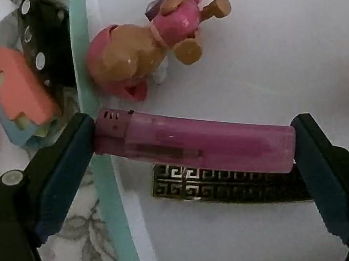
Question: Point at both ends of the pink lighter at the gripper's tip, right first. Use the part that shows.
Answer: (294, 151) and (94, 130)

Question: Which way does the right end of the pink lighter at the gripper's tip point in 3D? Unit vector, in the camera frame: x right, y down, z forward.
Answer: x=0.99, y=0.12, z=-0.12

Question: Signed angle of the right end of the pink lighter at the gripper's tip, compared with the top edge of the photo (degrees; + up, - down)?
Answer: -6

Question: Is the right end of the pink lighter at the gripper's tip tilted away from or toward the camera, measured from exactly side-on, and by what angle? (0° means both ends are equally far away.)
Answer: Toward the camera by 3°

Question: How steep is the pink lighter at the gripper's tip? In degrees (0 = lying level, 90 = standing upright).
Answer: 7°

